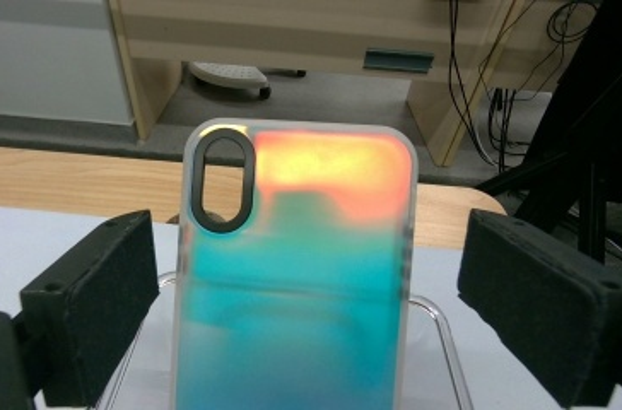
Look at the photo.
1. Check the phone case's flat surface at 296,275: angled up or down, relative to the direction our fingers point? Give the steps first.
Normal (right, down, forward): [0.11, -0.01, -0.99]
Fingers: [-0.09, -0.31, 0.95]
Result: Up.
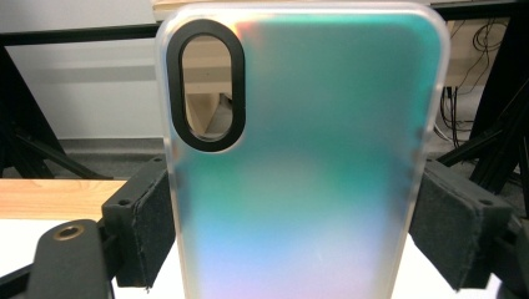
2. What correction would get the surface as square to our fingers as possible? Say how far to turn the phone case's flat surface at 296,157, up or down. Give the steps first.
Normal (right, down, forward): [0.01, 0.38, -0.92]
Fingers: [-0.01, -0.31, 0.95]
Result: Turn it up by 4°.
